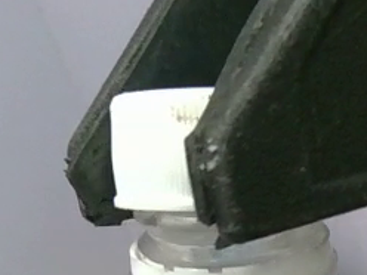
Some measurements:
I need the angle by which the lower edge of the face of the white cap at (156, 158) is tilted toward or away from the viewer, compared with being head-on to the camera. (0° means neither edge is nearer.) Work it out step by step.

Normal (right, down, forward): x=-0.54, y=-0.03, z=-0.84
Result: 0°

